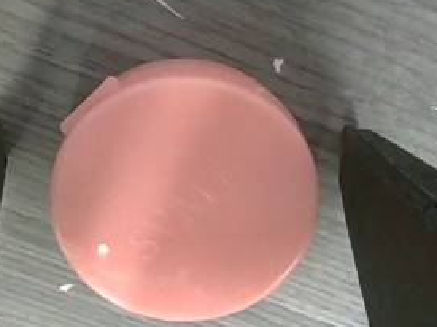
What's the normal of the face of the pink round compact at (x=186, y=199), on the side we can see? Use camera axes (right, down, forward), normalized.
x=0.05, y=0.40, z=-0.91
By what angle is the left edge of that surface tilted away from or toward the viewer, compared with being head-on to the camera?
0 degrees
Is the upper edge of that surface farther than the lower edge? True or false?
false
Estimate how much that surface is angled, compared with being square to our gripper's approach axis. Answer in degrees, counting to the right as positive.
0
